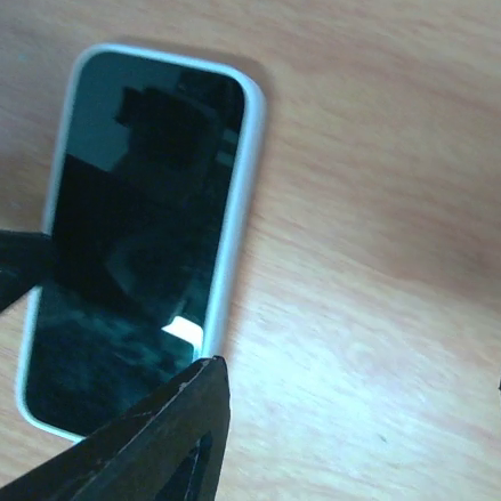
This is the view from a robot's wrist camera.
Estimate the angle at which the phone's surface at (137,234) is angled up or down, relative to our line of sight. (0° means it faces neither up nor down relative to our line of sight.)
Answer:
4° down.
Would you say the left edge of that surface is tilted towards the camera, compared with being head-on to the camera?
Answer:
Nope.
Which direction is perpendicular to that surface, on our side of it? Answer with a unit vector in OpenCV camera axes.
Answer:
x=-0.38, y=0.10, z=-0.92
